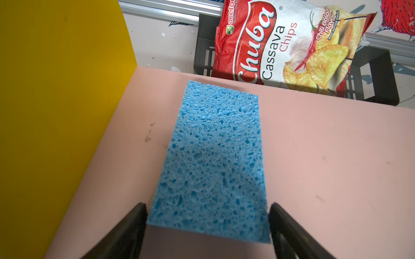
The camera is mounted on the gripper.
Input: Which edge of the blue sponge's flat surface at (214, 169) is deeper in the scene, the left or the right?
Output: right
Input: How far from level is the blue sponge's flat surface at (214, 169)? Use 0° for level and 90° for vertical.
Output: 1 degree
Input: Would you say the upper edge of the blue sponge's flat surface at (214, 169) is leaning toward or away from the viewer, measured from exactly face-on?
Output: away
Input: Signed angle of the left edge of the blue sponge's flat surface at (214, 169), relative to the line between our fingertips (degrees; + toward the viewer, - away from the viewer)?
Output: 8
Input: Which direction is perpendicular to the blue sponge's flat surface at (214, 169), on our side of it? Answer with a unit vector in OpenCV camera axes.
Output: (0.15, -0.55, -0.82)
